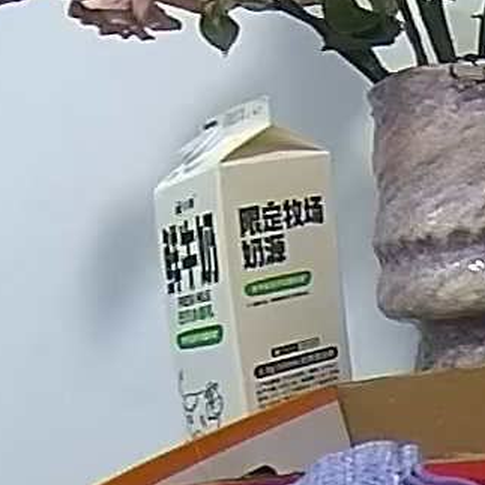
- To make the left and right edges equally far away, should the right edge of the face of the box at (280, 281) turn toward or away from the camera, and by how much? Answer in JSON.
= {"turn": "toward", "degrees": 32}
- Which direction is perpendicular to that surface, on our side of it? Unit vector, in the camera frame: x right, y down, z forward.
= x=0.50, y=-0.12, z=-0.86
